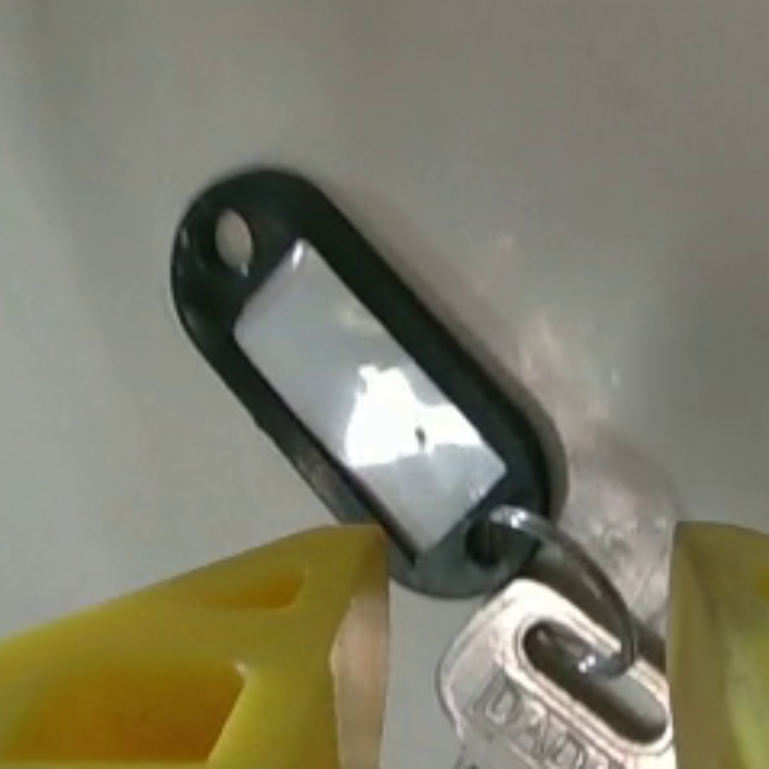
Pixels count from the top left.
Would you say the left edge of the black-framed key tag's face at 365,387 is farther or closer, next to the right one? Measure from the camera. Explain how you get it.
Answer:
Normal (right, down, forward): x=-0.51, y=0.26, z=-0.82
Result: Farther.
